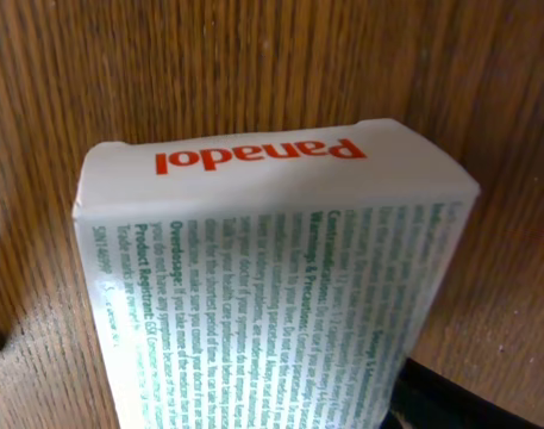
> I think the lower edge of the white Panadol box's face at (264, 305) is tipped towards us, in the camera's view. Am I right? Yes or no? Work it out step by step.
Normal (right, down, forward): [0.24, 0.48, -0.85]
Result: no
